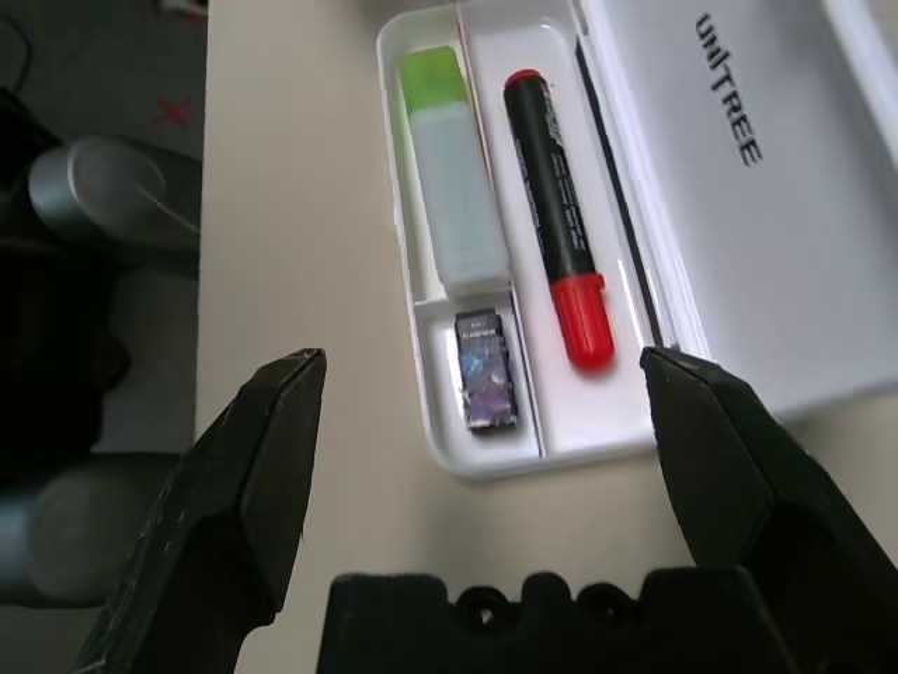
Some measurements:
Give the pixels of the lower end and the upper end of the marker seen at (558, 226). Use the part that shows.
(595, 371) and (518, 71)
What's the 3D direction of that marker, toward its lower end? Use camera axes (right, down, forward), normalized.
(0.16, 0.94, -0.31)
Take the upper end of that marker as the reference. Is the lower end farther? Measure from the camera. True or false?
False.
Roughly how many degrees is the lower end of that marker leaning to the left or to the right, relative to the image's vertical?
To the right by 14°.
